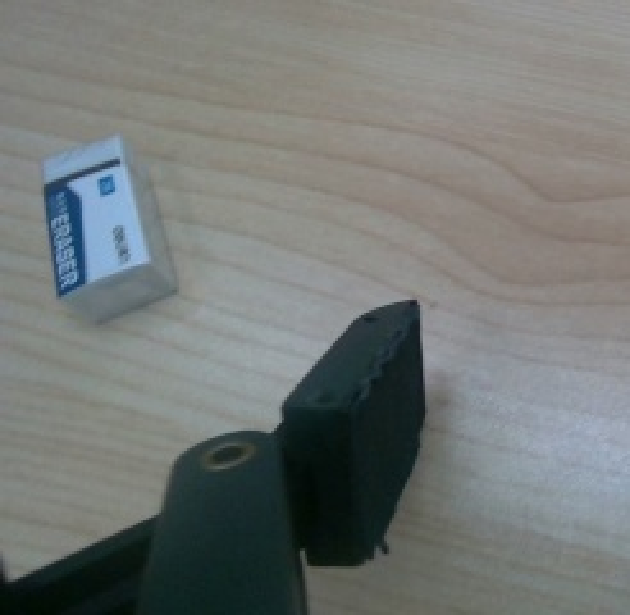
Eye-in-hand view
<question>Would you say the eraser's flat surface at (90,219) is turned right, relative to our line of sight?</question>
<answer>no</answer>
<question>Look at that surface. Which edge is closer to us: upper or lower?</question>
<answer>lower</answer>
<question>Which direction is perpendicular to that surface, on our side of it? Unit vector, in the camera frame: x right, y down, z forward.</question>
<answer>(-0.33, -0.51, -0.80)</answer>
